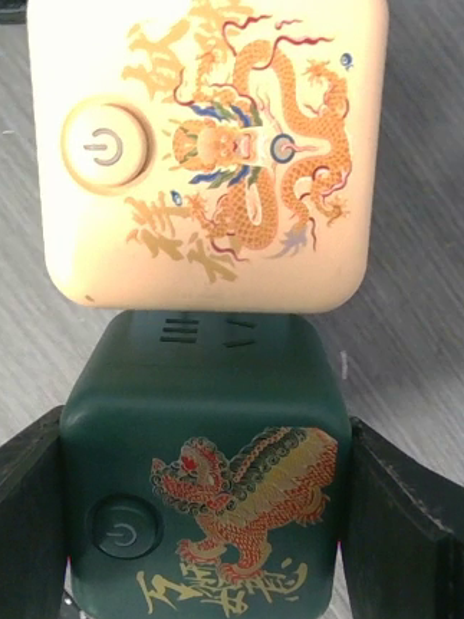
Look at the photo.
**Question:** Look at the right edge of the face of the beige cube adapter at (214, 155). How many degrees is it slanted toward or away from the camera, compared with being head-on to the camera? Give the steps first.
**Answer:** Normal (right, down, forward): [0.00, 0.28, -0.96]
Result: 2 deg toward the camera

